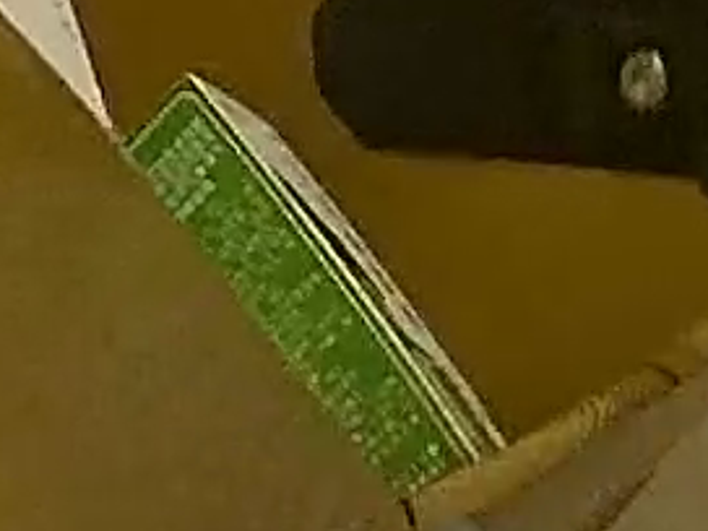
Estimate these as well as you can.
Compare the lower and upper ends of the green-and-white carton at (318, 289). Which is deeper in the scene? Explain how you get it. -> Ends: upper (167, 94); lower (457, 493)
Axis, lower to upper (right, down, forward): x=-0.62, y=-0.73, z=0.30
Result: Upper.
